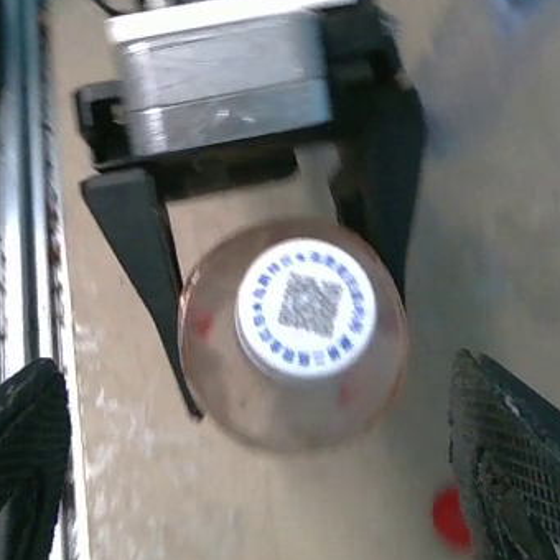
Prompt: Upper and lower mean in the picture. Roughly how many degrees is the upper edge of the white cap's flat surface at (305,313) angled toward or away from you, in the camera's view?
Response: Away from me by 7 deg

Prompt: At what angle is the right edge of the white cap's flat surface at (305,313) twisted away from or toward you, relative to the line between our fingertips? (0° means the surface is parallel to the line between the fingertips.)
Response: Away from me by 2 deg

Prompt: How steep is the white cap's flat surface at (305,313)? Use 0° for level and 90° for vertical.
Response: 9 deg

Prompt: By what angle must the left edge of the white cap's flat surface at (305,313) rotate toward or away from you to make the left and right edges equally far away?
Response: Turn it away from me by 5 deg

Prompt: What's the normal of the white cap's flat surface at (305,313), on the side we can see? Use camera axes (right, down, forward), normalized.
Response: [0.06, -0.17, -0.98]

